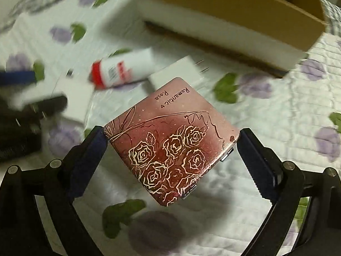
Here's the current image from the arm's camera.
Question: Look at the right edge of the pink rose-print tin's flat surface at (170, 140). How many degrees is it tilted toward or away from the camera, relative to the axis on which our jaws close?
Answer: 1° toward the camera.

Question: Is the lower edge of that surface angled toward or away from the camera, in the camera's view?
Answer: Toward the camera.

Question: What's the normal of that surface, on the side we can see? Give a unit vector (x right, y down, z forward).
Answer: [-0.03, -0.35, -0.94]

